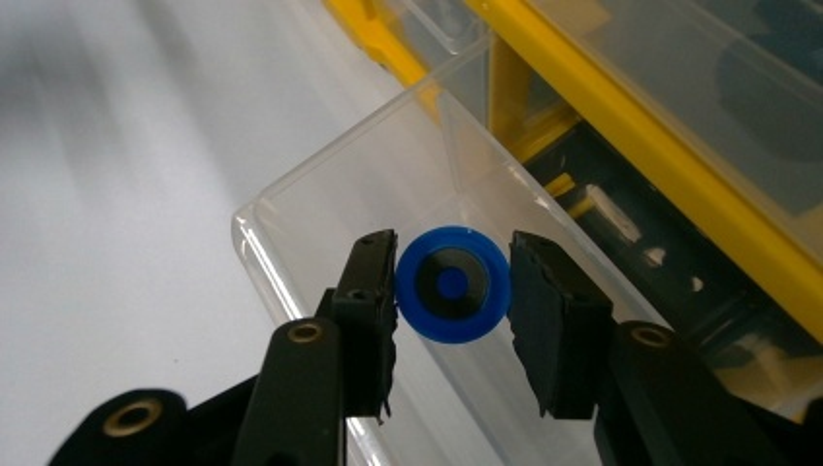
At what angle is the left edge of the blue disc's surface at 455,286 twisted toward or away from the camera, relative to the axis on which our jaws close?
2° away

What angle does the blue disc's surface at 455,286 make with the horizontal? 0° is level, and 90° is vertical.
11°

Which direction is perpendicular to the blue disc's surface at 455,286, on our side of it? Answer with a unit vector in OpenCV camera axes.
[-0.03, -0.25, -0.97]

